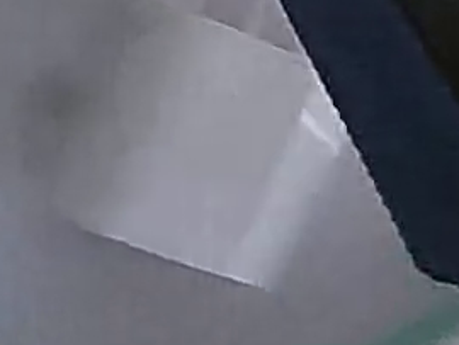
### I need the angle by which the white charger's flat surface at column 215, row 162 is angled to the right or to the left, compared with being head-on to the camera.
23 deg right

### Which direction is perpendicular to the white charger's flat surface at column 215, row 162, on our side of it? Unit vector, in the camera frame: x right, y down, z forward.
(0.40, 0.22, -0.89)

